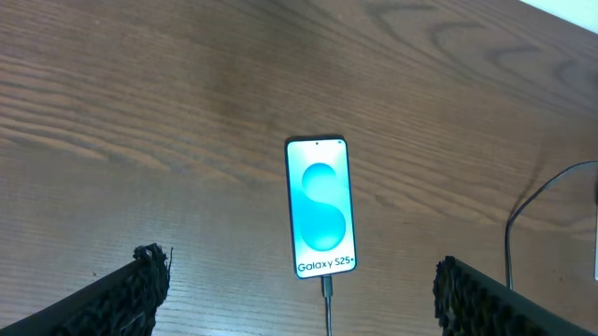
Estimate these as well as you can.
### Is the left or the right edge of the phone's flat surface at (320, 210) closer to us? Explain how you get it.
Normal (right, down, forward): (0.25, -0.05, -0.97)
Result: The left edge

